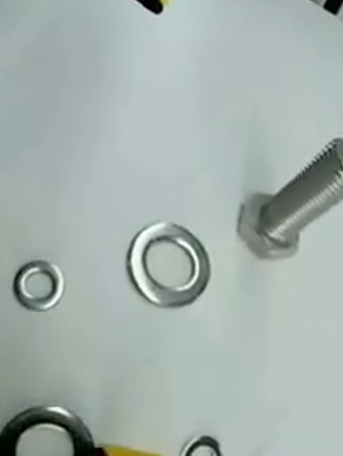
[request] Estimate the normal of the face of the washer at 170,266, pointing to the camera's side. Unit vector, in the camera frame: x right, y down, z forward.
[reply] [0.35, -0.42, -0.84]
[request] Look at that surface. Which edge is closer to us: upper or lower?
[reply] the lower edge
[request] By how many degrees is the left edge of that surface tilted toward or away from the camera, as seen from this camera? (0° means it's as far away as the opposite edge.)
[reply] toward the camera by 22 degrees
